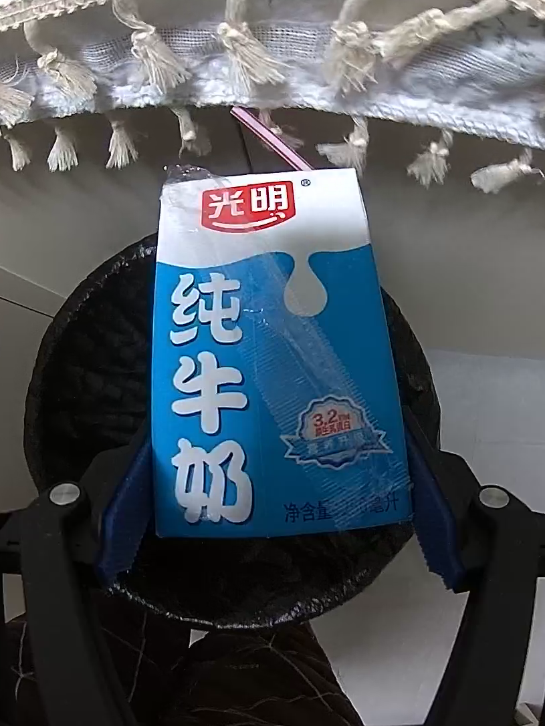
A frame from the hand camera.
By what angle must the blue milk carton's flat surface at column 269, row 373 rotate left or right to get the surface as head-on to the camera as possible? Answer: turn it right by 3 deg
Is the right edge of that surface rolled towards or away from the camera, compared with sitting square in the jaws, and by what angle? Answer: towards by 1 deg
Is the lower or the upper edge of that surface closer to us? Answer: lower
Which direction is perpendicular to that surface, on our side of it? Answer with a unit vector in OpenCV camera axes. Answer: x=-0.04, y=-0.29, z=-0.96
